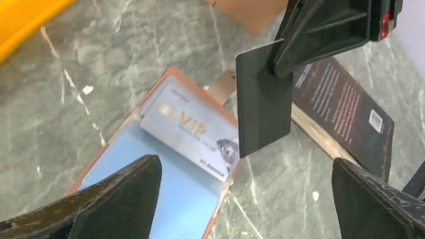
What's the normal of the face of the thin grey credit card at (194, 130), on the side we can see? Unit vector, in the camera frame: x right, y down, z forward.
[0.48, -0.41, -0.78]
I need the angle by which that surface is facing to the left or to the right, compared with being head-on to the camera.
28 deg to the right
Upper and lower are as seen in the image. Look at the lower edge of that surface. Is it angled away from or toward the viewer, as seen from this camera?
Toward the viewer
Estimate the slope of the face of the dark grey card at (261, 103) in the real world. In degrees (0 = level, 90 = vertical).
45 deg
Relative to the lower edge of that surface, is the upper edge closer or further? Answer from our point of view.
Closer
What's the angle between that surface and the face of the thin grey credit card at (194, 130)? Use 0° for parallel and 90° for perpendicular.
46 deg
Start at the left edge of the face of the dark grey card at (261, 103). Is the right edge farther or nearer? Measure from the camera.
Farther
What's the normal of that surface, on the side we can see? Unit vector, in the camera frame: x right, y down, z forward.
[0.59, 0.35, -0.73]
